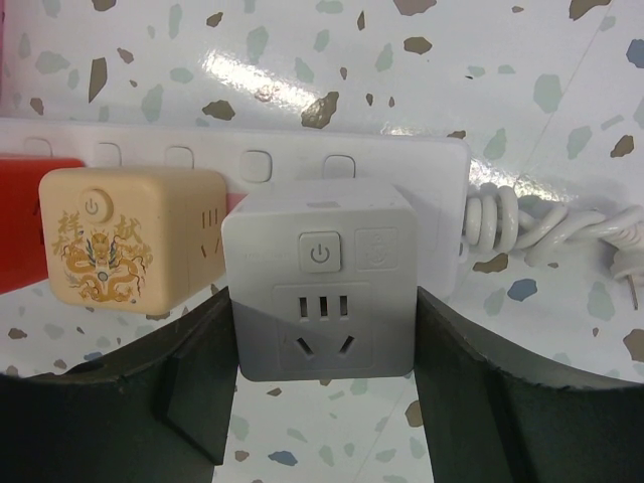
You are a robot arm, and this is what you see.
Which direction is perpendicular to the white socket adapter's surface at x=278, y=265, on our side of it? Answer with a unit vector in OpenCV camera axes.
x=-0.03, y=0.26, z=-0.96

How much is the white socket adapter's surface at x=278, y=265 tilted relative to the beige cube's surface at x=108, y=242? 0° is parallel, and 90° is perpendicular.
10 degrees

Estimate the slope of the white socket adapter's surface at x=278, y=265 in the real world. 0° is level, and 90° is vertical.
10 degrees

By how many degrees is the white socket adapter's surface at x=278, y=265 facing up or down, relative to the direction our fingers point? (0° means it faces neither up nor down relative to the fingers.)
up by 34 degrees

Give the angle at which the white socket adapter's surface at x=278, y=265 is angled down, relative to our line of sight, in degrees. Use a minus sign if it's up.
19

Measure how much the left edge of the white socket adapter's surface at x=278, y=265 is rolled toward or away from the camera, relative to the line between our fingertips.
0 degrees

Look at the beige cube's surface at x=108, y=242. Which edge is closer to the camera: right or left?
the right edge

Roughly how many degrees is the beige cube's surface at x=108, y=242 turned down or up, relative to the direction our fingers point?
up by 38 degrees

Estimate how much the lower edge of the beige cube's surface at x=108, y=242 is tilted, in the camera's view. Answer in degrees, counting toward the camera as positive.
-14

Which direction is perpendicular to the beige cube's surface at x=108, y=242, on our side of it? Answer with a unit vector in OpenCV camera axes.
x=-0.18, y=0.19, z=-0.96

